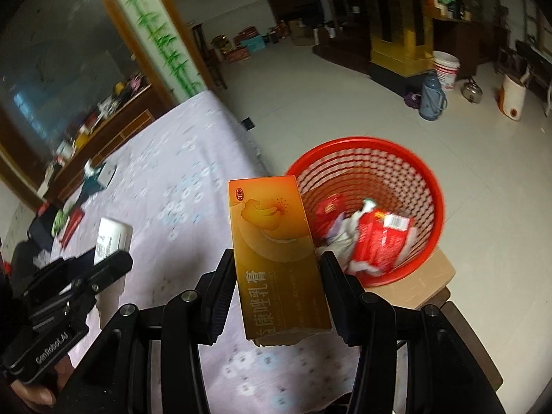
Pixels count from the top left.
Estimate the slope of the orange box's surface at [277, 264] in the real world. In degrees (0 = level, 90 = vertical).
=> 24°
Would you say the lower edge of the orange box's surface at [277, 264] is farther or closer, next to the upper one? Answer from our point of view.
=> Closer
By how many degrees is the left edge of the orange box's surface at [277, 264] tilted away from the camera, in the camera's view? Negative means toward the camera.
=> -6
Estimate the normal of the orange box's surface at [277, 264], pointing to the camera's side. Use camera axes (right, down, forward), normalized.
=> x=0.09, y=-0.56, z=-0.82
